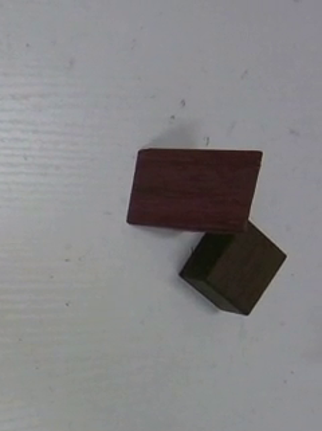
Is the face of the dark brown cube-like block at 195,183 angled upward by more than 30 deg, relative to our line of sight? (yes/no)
no
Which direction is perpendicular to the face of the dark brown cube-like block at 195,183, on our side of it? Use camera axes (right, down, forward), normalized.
(-0.03, -0.28, -0.96)
